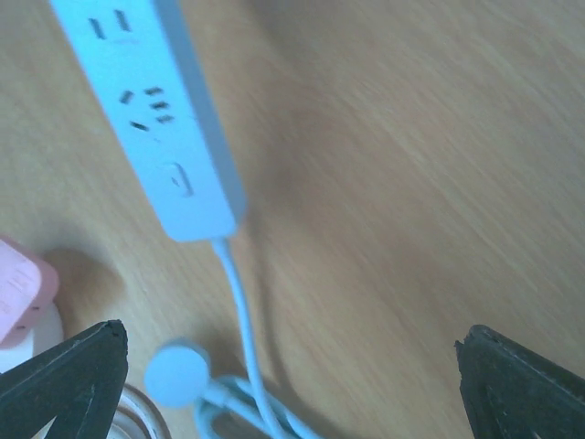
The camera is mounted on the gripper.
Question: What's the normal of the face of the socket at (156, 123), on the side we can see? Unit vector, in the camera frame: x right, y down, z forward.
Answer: (-0.04, 0.49, -0.87)

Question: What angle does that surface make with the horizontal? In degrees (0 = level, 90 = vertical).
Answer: 44°

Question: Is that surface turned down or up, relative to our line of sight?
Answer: Down

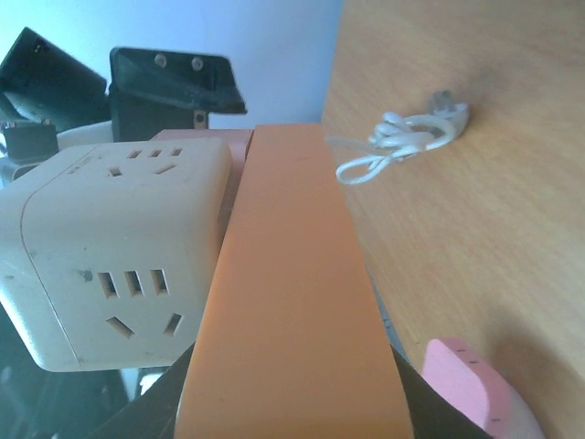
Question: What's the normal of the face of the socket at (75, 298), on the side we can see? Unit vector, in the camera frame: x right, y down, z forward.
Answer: (0.09, 0.46, -0.89)

